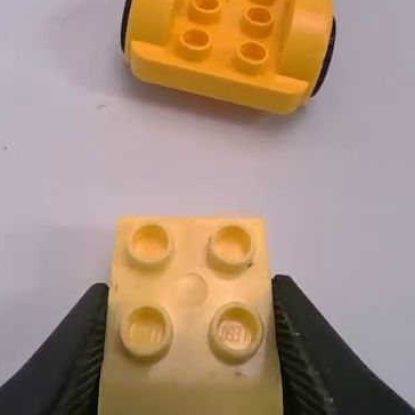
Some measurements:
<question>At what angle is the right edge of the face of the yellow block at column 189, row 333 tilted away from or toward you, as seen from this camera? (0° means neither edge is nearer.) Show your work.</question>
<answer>Normal (right, down, forward): (0.06, -0.39, -0.92)
Result: 2° away from me</answer>
